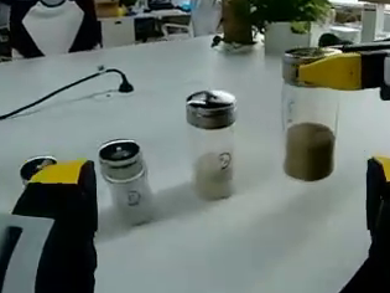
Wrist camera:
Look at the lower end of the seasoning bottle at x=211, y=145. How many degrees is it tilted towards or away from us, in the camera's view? 33° away from us
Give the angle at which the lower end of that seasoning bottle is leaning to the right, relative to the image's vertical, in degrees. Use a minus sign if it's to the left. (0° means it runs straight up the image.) 2
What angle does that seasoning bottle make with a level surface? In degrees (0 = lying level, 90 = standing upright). 88°
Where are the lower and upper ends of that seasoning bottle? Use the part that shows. x=213, y=199 and x=209, y=91
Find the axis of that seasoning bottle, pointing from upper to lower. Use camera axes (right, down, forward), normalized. (0.05, 0.86, 0.52)
